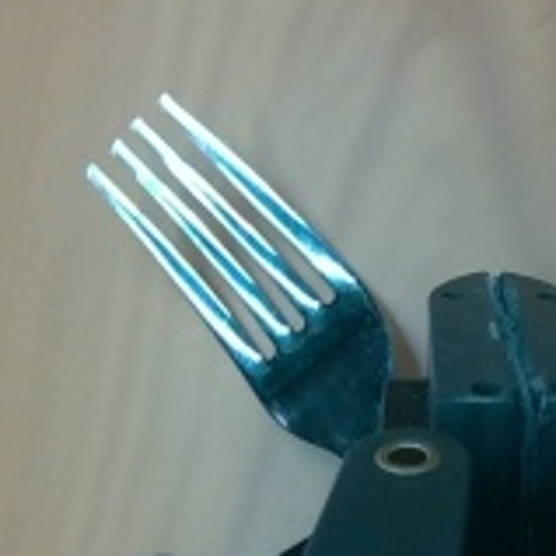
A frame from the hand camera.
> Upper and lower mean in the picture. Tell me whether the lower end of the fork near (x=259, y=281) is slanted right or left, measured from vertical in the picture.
Right.
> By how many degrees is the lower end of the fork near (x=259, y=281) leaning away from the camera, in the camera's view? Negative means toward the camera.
-36
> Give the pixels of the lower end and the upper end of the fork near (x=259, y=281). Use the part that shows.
(x=374, y=430) and (x=132, y=115)
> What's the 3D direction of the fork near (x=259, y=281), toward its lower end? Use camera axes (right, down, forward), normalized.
x=0.51, y=0.67, z=-0.54
